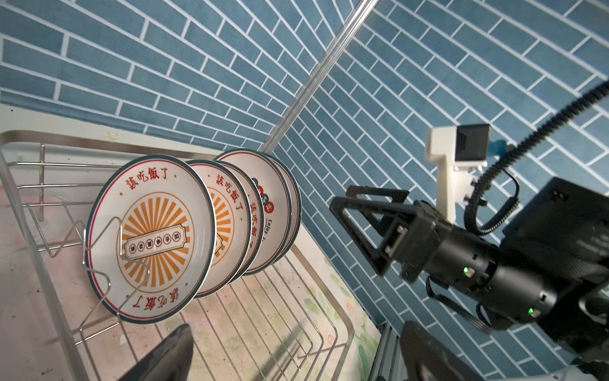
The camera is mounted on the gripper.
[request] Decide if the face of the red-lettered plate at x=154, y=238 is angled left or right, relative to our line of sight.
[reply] left
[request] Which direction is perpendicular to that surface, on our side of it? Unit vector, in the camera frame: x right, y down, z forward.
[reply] (-0.19, -0.19, -0.96)
